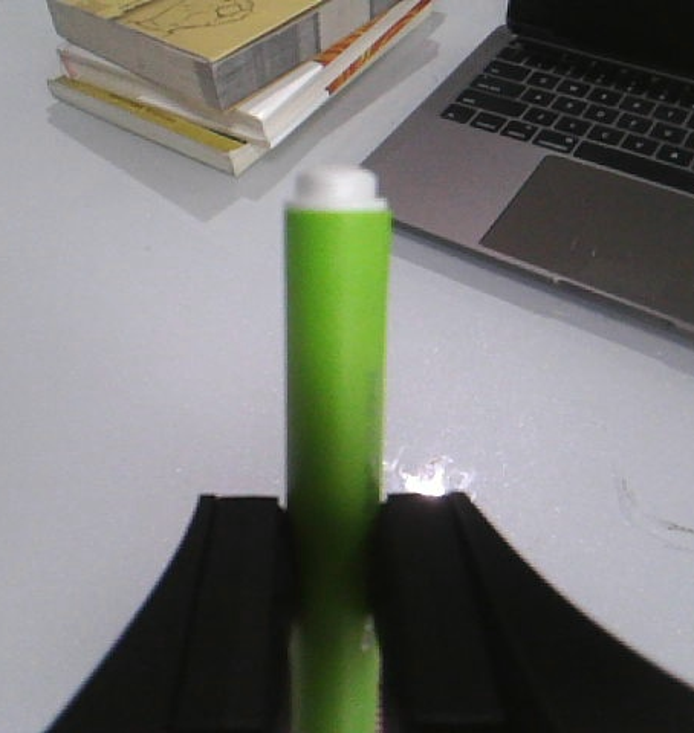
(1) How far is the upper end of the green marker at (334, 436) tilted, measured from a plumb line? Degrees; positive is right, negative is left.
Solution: 6
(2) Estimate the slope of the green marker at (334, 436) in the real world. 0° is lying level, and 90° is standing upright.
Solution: 56°.
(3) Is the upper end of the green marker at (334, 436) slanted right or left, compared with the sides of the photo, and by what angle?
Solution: 0°.
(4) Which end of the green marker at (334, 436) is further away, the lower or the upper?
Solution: Lower.
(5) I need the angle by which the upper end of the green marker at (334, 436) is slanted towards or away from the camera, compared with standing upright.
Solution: Away by 34°.
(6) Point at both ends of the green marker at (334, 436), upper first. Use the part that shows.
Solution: (334, 167) and (334, 732)
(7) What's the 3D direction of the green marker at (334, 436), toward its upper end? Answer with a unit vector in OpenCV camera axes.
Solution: (0.01, -0.95, -0.32)
